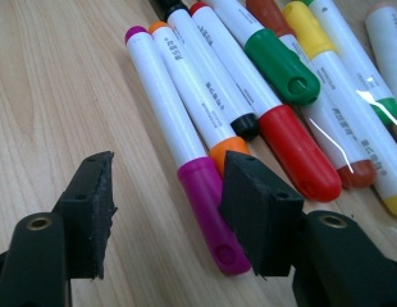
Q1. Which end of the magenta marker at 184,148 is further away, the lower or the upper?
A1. Upper

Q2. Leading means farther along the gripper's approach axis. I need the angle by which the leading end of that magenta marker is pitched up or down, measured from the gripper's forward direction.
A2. Up by 45°

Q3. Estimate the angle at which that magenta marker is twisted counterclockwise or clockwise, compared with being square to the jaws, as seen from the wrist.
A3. Counterclockwise by 22°

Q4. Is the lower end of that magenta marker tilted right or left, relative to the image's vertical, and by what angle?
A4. Right by 22°

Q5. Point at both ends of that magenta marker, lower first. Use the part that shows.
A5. 235,275 and 135,26

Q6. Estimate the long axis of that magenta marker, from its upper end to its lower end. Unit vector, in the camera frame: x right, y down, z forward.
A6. (0.36, 0.86, -0.38)

